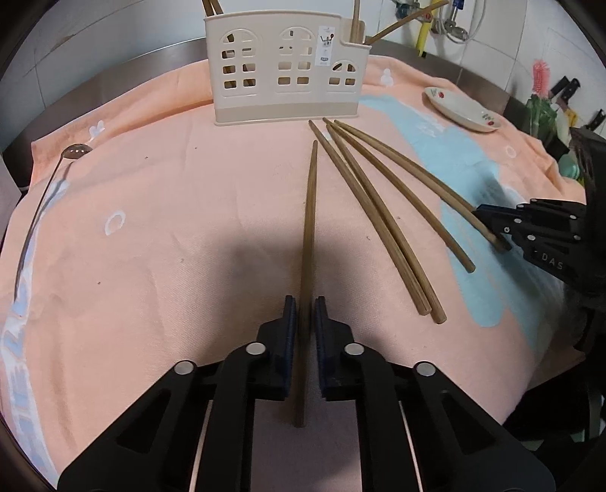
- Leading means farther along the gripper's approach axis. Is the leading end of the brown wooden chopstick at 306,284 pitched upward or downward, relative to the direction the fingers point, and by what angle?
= 40 degrees upward.
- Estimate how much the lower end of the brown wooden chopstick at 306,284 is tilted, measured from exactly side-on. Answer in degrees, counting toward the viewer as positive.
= 38
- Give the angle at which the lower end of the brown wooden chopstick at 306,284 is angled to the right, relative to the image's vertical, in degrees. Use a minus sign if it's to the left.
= -3
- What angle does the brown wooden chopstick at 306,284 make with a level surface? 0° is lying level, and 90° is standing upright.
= 0 degrees.
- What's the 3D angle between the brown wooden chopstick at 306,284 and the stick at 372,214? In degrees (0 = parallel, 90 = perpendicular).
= 20 degrees.
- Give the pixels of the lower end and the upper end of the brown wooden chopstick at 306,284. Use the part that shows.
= 298,427 and 313,140
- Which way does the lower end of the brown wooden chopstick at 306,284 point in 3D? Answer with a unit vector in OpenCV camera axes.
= x=-0.06, y=0.82, z=-0.56
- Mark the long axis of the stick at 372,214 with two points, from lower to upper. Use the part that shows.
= 426,314 and 308,120
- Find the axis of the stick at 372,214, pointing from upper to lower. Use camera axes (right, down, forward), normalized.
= x=0.29, y=0.80, z=-0.52
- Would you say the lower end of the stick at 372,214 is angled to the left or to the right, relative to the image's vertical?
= To the right.
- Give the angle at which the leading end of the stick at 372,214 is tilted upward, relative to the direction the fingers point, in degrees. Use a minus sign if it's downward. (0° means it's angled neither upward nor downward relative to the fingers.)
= 41
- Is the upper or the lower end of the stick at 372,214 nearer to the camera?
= The lower end.
